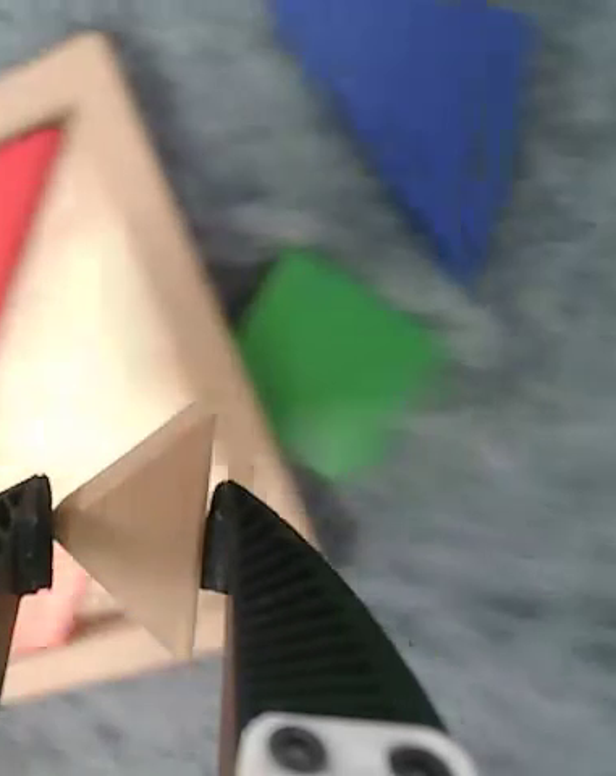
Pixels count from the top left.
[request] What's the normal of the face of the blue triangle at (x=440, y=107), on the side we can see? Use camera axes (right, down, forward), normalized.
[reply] (0.05, 0.23, -0.97)
